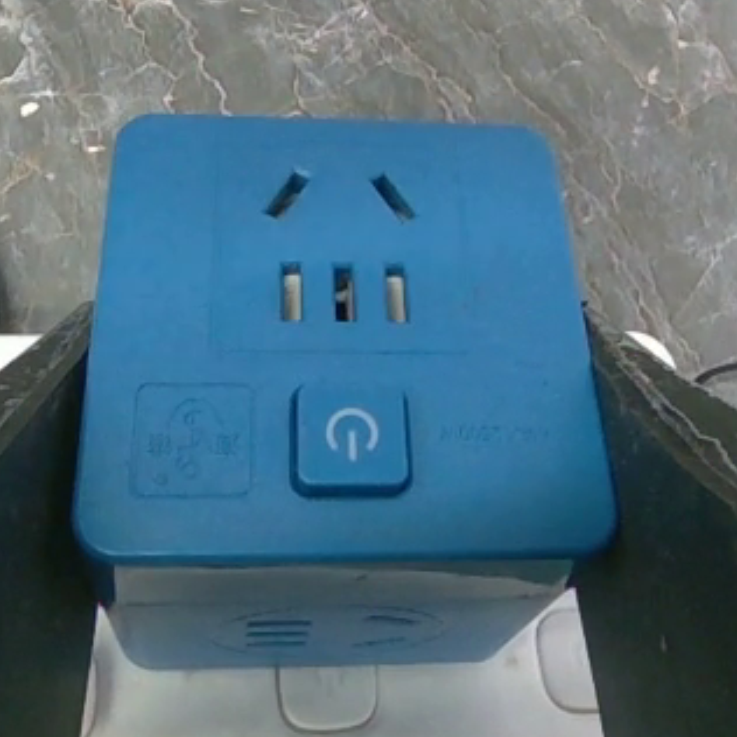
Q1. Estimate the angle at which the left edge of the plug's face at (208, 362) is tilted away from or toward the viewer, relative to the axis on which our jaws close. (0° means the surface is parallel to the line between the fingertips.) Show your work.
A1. Normal (right, down, forward): (0.13, -0.35, -0.93)
Line between the fingertips: (1.00, 0.00, 0.01)
Result: 7° toward

